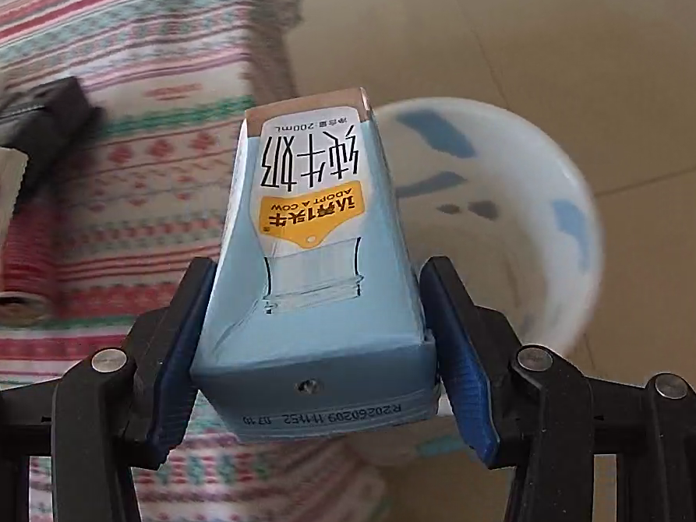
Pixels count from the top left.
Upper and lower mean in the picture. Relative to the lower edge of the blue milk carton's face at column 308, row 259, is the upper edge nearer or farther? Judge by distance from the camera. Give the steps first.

Normal (right, down, forward): [-0.12, -0.67, -0.73]
Result: Farther.

